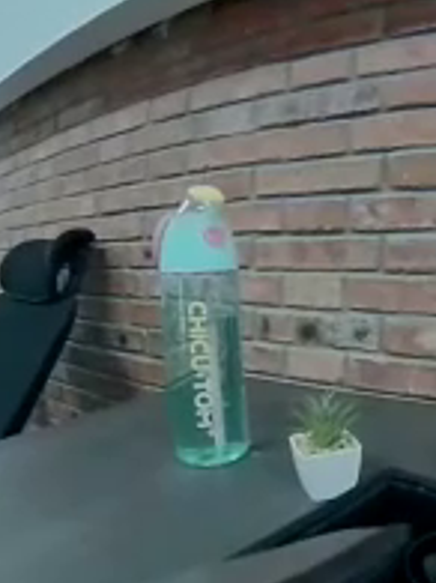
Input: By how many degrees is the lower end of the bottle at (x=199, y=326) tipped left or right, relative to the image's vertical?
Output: 4 deg right.
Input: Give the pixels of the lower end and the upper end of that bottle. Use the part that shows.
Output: (x=213, y=466) and (x=196, y=186)
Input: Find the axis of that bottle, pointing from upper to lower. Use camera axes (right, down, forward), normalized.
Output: x=0.04, y=1.00, z=0.03
